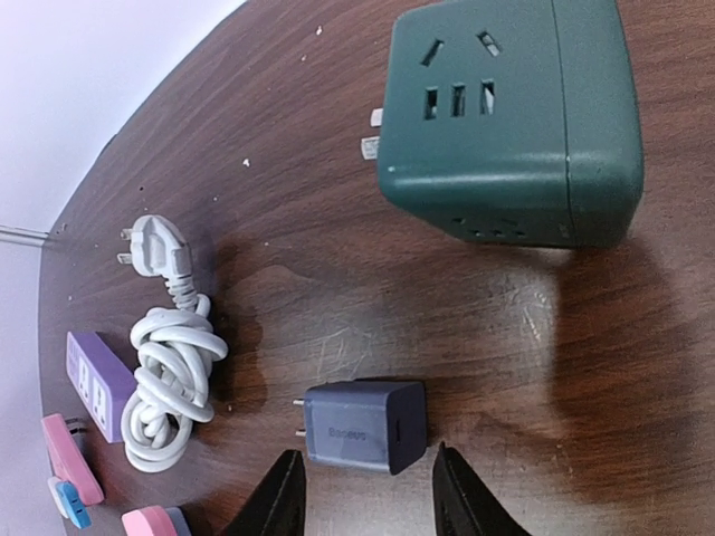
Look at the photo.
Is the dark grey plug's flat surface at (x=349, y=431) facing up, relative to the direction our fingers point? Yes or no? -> Yes.
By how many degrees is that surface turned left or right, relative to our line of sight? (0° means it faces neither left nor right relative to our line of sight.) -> Left by 37°.
